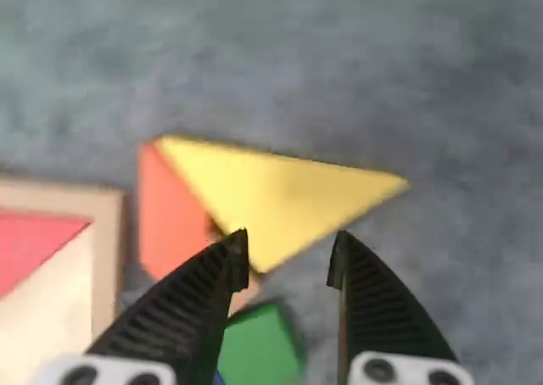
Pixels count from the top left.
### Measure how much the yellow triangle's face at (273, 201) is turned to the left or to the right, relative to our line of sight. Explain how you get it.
Normal (right, down, forward): x=0.04, y=0.30, z=-0.95
Result: 3 degrees right

